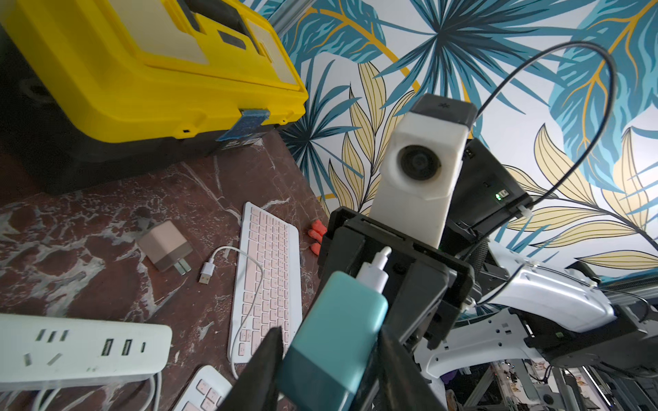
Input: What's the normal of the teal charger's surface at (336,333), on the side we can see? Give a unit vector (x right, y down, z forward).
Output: [0.06, -0.62, -0.78]
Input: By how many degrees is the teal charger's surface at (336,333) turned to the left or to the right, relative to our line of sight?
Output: Right by 5°.
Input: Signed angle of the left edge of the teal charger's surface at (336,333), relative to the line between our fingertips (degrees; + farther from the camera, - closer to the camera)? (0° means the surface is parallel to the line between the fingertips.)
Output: -4
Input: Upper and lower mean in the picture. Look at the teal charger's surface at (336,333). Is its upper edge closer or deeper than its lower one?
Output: Deeper.
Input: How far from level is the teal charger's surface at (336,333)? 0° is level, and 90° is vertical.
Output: 50°.
